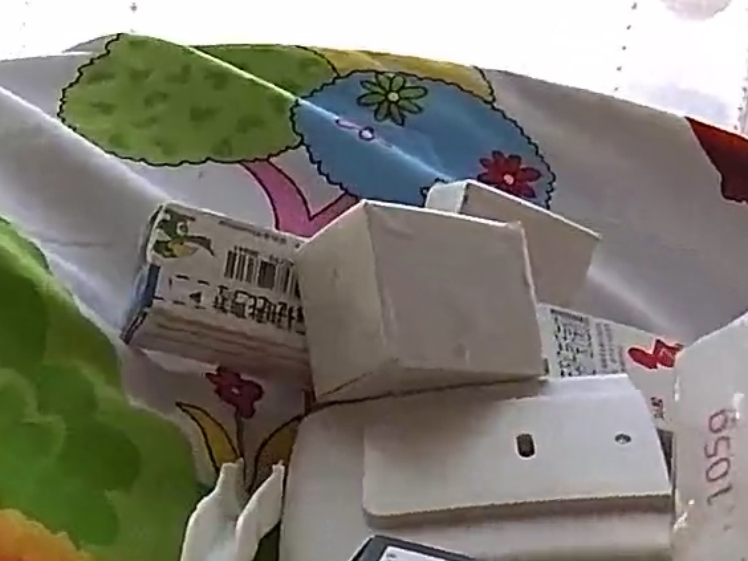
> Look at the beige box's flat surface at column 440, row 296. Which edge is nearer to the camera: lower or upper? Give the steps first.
Normal (right, down, forward): x=0.48, y=-0.28, z=-0.83
Result: lower
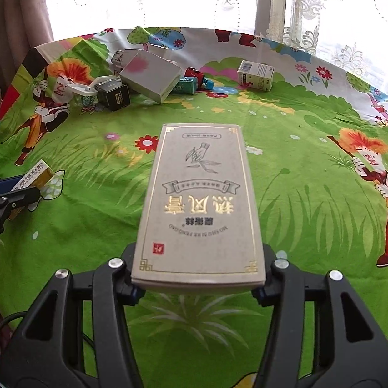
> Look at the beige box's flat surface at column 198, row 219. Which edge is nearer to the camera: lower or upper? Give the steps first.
Normal (right, down, forward): x=-0.04, y=-0.51, z=-0.86
Result: lower
